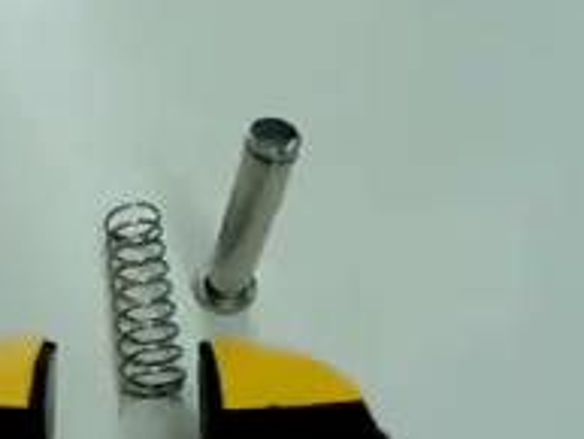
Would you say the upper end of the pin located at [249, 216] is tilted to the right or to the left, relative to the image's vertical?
right
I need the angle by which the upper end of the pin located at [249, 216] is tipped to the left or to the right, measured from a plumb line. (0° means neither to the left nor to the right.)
1° left
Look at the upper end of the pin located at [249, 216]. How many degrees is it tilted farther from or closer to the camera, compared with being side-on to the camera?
50° closer
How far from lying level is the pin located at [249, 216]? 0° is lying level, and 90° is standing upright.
89°
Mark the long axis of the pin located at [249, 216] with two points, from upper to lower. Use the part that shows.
[278, 118] and [218, 312]
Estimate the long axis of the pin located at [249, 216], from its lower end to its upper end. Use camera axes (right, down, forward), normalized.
(0.23, -0.63, -0.74)
